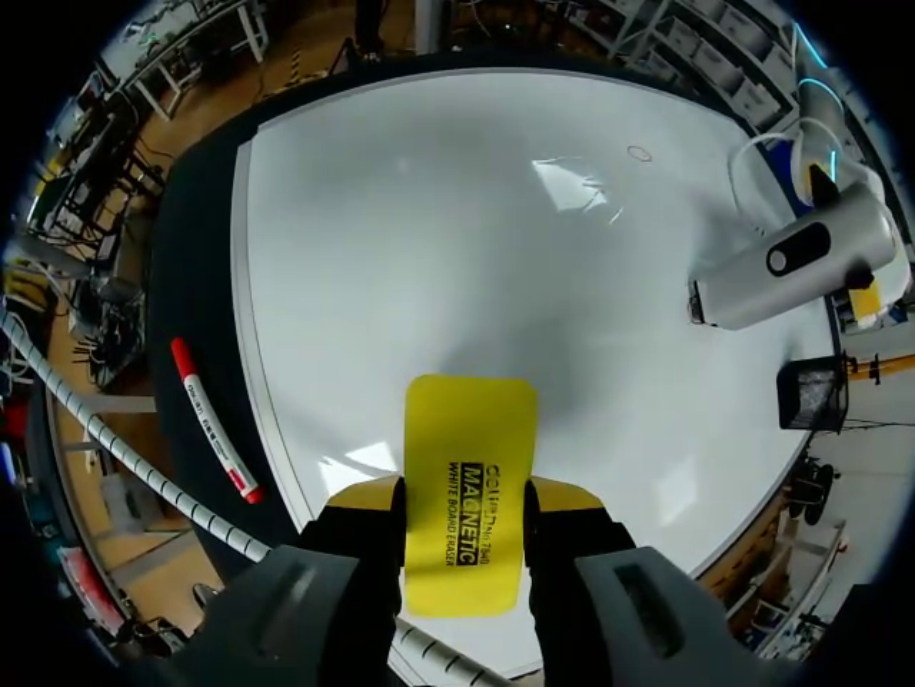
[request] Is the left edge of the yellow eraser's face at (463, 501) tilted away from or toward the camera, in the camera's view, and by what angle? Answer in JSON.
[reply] {"direction": "toward", "degrees": 4}
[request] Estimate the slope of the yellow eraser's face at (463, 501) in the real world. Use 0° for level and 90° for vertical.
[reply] 2 deg
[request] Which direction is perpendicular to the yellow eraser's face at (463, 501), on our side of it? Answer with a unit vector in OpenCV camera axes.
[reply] [0.04, -0.18, -0.98]
